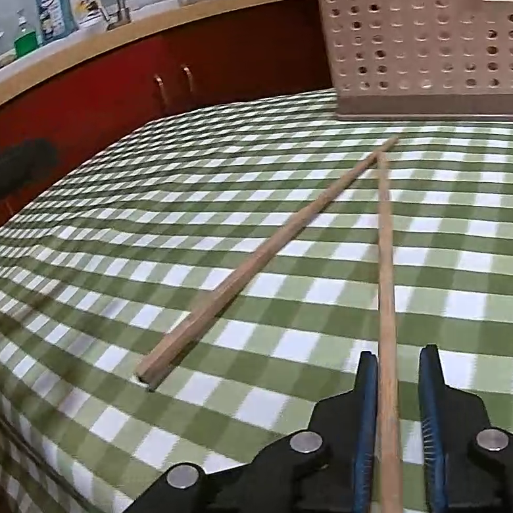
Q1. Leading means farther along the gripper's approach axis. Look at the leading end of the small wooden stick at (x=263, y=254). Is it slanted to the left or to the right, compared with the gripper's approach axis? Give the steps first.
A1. Ends: right (x=397, y=136); left (x=141, y=381)
Axis, left to right (right, down, forward): [0.62, -0.57, 0.54]
Fingers: [0.33, -0.24, 0.92]
Result: right

